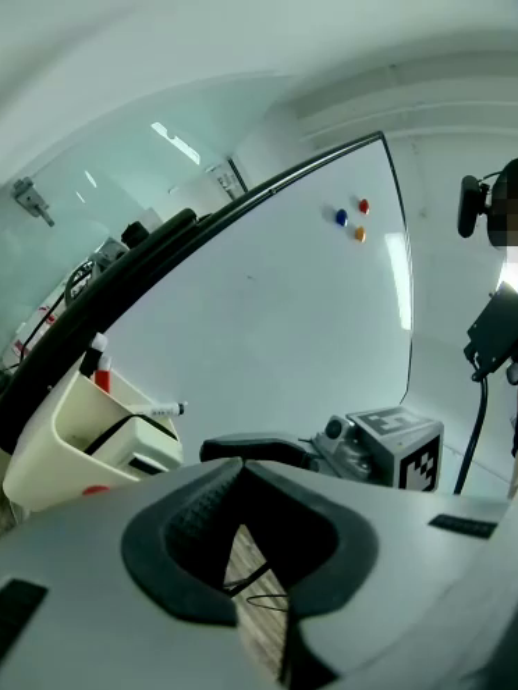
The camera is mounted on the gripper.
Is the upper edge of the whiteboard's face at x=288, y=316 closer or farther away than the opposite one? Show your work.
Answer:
Normal (right, down, forward): x=0.60, y=0.26, z=-0.76
Result: closer
